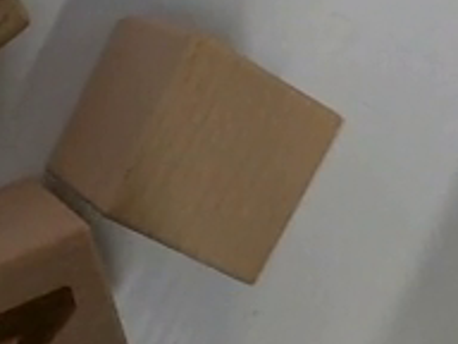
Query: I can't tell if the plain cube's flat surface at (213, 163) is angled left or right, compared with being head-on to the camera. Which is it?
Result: right
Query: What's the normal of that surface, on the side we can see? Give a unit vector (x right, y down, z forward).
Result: (0.46, 0.23, -0.86)
